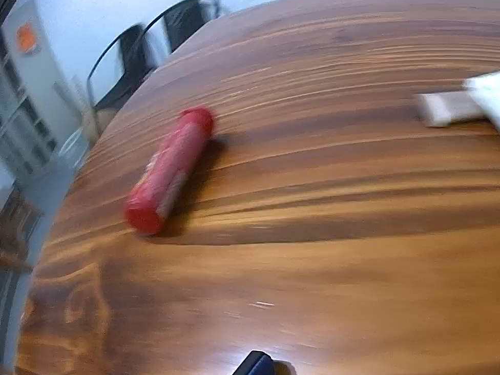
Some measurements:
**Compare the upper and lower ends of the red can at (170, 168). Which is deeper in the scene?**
upper

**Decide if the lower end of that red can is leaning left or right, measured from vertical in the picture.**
left

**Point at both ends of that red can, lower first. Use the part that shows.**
(141, 232) and (206, 107)

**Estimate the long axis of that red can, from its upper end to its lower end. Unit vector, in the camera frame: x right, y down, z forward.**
x=-0.28, y=0.78, z=-0.57

